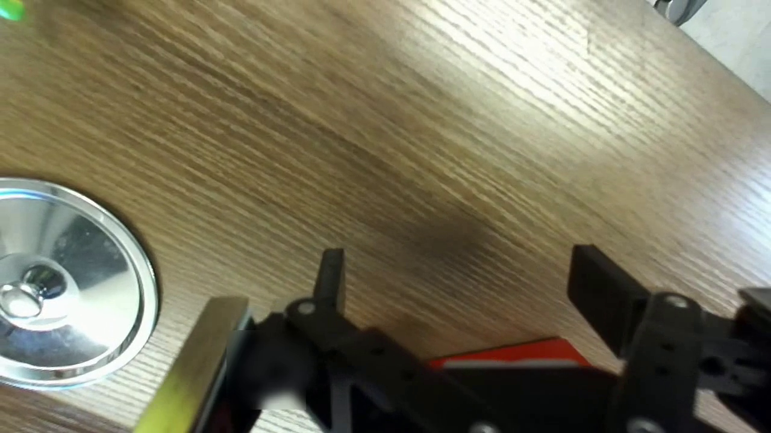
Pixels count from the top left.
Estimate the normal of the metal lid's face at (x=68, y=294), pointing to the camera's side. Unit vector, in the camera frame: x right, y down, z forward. [0.07, 0.28, -0.96]
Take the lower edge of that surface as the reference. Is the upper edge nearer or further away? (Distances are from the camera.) Nearer.
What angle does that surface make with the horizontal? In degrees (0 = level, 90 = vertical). 1°.
